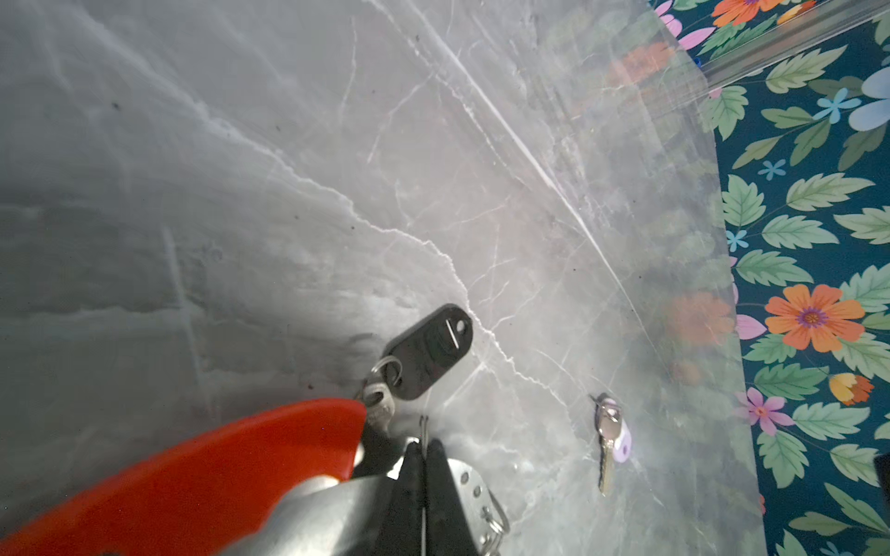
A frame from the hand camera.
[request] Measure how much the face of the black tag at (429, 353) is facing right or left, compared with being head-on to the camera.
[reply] 35° right
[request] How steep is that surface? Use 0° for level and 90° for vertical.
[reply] 2°
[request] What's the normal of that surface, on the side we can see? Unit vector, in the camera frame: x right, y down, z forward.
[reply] (0.61, -0.14, -0.78)
